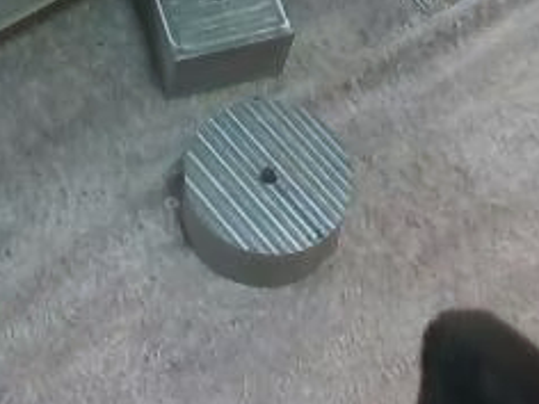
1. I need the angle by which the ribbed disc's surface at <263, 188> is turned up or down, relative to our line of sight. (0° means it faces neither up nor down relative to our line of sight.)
21 deg up
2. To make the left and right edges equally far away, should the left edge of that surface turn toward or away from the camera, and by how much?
Turn it 4 deg away from the camera
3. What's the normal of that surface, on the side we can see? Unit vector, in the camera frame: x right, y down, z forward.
(0.07, -0.34, -0.94)
